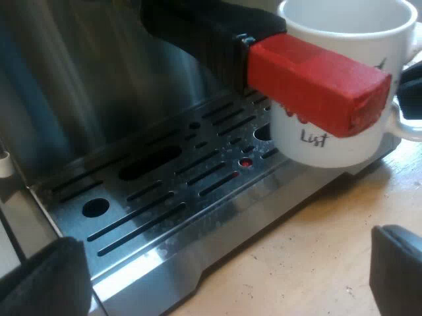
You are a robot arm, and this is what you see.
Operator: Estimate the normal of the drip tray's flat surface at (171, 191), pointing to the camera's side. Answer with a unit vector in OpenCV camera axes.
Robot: [-0.06, -0.77, -0.64]
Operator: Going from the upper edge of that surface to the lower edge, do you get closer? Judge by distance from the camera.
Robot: Yes
